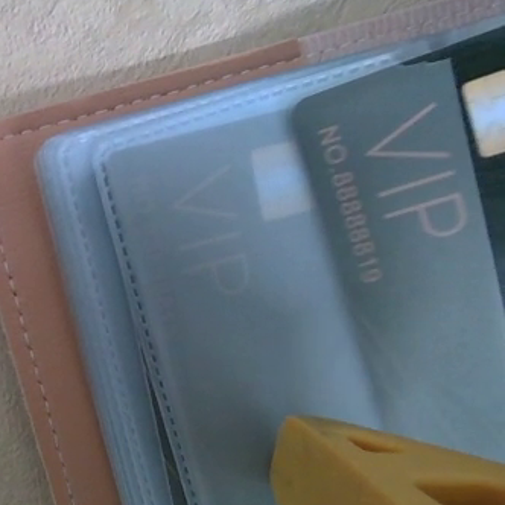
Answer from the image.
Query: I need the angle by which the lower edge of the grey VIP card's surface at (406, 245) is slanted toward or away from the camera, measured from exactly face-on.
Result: Away by 7 deg
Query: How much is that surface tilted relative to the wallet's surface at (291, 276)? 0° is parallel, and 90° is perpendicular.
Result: 2 deg
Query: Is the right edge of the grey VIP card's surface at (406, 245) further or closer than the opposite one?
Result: Further
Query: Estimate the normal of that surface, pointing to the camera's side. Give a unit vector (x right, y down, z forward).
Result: x=0.37, y=0.11, z=-0.92
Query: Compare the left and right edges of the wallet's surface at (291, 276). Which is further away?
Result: Right
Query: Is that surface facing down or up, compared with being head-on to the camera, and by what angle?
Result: Down by 8 deg
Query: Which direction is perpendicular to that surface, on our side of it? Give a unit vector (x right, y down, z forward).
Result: x=0.40, y=0.10, z=-0.91
